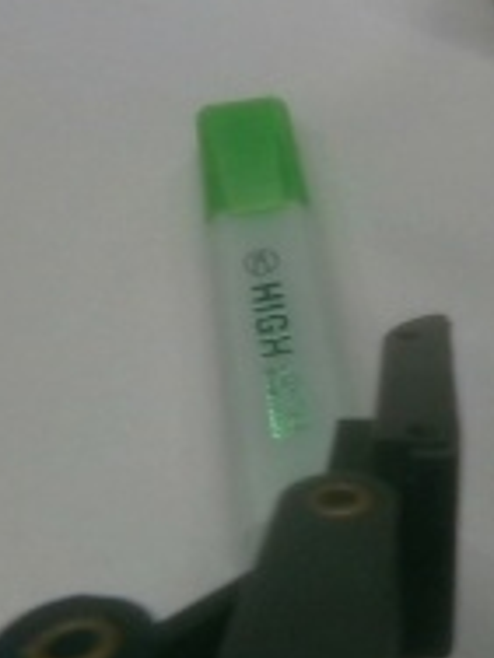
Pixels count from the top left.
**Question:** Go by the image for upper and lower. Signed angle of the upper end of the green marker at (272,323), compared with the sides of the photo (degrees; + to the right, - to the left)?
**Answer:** -6

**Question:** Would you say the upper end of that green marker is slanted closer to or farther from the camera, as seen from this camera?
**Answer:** Farther.

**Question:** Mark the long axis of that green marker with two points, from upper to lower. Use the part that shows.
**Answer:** (248,101) and (297,543)

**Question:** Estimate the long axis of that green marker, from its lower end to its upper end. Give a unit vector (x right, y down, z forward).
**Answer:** [-0.07, -0.84, 0.54]

